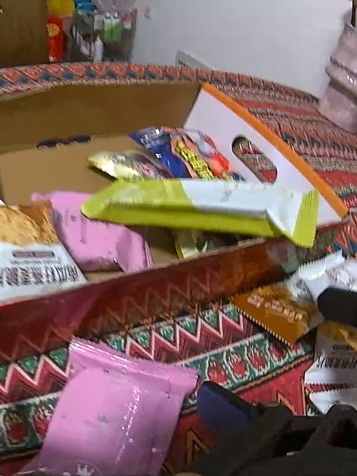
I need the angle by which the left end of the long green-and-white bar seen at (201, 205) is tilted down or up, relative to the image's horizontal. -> 4° up
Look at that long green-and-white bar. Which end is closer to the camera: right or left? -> right
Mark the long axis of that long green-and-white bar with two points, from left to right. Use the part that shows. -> (81, 202) and (319, 217)
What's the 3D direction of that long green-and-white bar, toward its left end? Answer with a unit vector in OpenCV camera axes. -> [-0.92, -0.08, 0.39]
